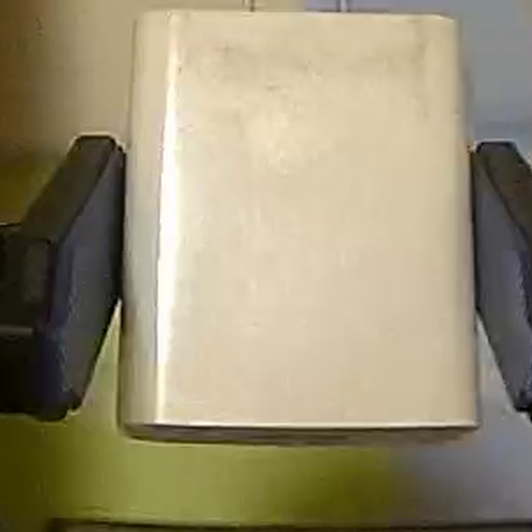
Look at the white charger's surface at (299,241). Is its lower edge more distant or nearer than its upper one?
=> nearer
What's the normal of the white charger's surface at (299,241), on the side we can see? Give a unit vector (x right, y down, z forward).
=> x=-0.01, y=-0.23, z=-0.97
